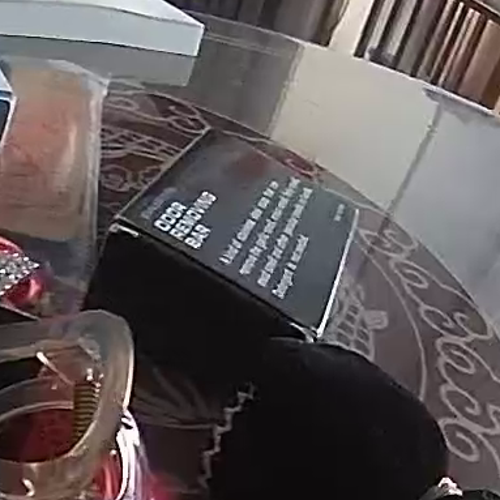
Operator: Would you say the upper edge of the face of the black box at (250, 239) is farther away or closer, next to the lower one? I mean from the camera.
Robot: Farther away
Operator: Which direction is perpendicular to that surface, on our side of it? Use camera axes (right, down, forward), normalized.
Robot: x=0.45, y=-0.78, z=-0.44
